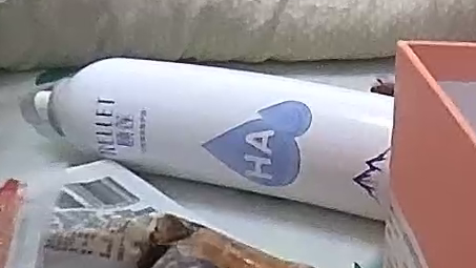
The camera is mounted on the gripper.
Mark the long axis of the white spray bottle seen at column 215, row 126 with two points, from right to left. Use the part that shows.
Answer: column 393, row 167 and column 34, row 99
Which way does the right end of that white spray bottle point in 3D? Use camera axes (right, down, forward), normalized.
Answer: [0.93, 0.18, -0.33]
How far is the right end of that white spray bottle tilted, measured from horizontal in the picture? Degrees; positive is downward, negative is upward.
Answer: 11
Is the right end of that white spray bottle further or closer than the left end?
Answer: closer
